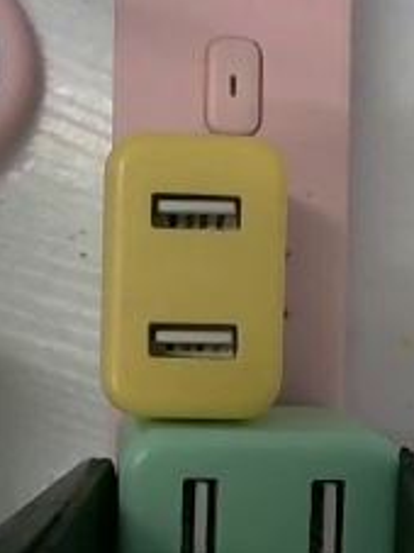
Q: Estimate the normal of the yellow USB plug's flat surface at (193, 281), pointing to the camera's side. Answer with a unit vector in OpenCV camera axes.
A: (0.02, -0.04, -1.00)
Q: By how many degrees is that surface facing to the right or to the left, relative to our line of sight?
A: 0 deg
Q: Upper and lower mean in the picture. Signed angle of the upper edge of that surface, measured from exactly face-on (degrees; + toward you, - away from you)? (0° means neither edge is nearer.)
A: -2
